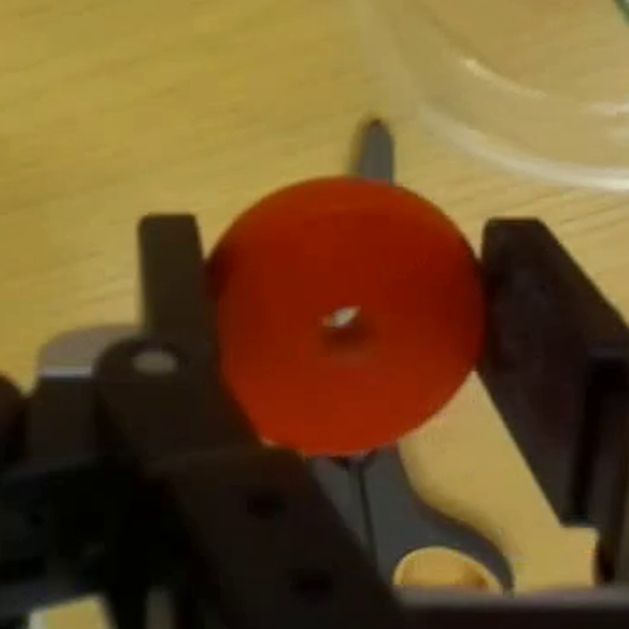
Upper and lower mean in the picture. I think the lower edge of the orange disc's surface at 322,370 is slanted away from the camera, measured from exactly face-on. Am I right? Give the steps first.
Normal (right, down, forward): (0.23, 0.41, -0.88)
Result: yes

